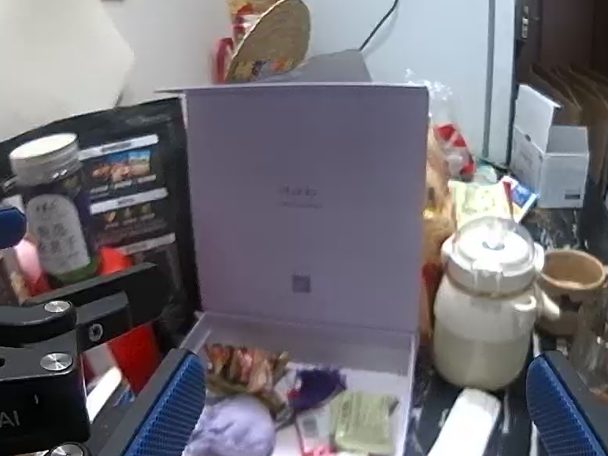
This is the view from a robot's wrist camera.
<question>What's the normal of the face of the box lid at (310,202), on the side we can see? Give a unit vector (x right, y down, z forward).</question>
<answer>[-0.28, 0.32, -0.90]</answer>
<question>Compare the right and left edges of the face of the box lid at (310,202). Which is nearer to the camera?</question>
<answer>Right.</answer>
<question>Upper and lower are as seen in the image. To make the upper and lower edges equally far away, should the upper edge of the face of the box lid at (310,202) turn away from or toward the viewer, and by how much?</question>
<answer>Turn it 16° away from the viewer.</answer>
